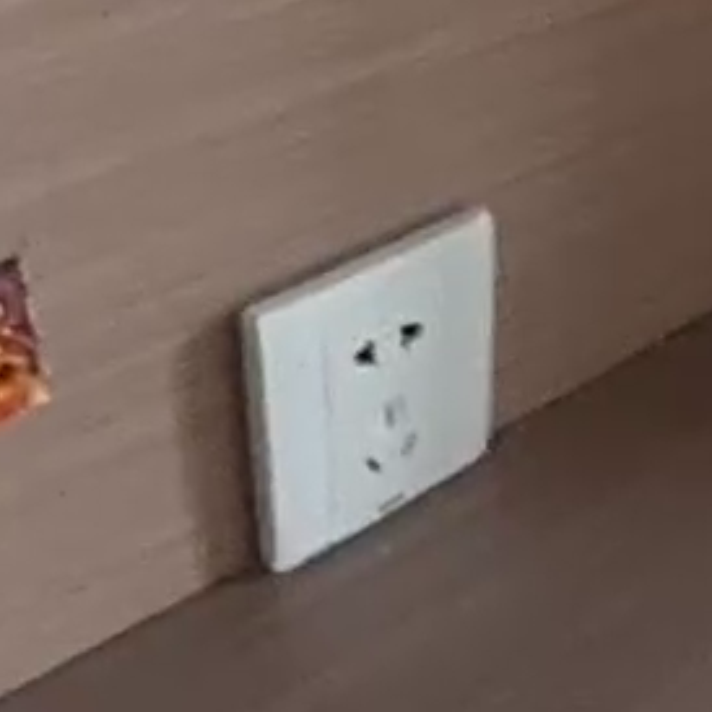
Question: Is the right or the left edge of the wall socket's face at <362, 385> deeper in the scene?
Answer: Right.

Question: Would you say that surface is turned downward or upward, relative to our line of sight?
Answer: Down.

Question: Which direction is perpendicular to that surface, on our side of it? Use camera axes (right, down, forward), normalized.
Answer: (0.64, 0.39, -0.66)

